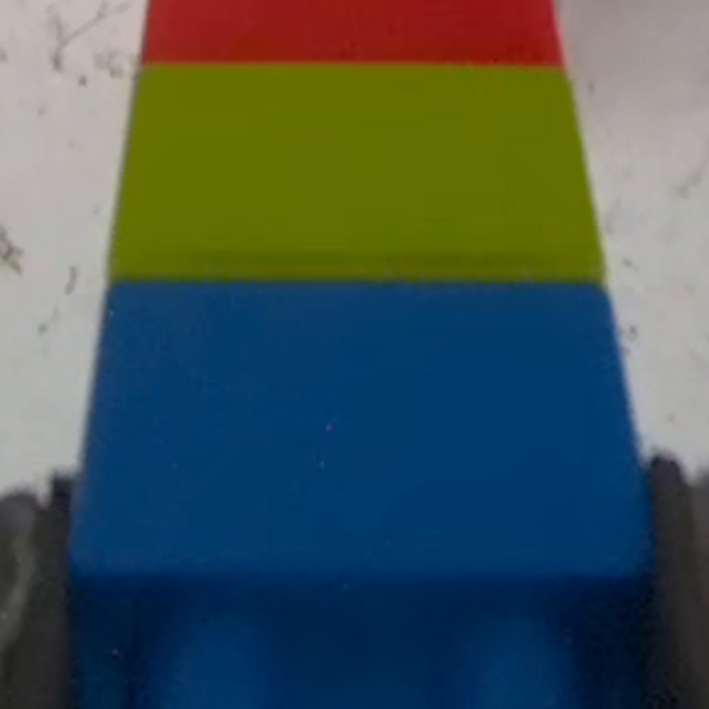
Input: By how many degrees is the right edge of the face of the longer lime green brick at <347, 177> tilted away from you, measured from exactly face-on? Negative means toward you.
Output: 1
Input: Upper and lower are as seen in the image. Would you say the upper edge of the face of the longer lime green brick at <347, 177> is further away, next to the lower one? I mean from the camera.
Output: Yes.
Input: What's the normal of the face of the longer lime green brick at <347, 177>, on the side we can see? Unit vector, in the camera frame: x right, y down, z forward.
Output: [0.01, -0.69, -0.72]
